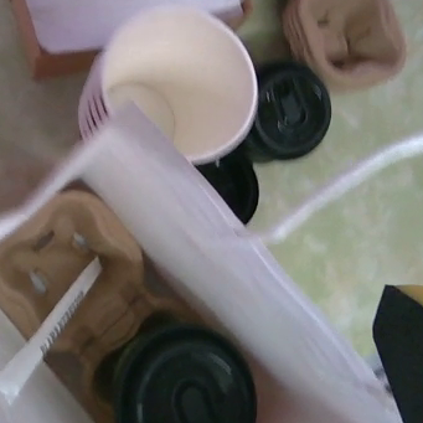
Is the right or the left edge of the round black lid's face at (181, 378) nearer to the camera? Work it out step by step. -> Normal (right, down, forward): [0.28, -0.27, -0.92]
Result: left
